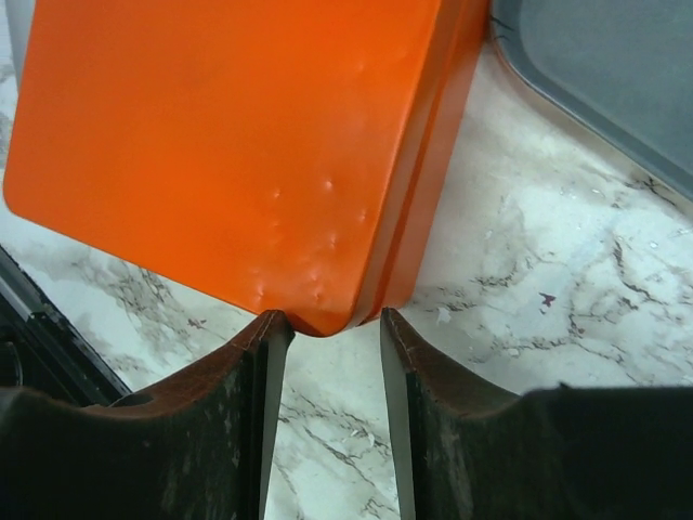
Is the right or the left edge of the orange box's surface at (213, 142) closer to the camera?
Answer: Right
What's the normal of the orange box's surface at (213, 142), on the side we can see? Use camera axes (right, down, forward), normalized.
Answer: (-0.34, -0.03, -0.94)
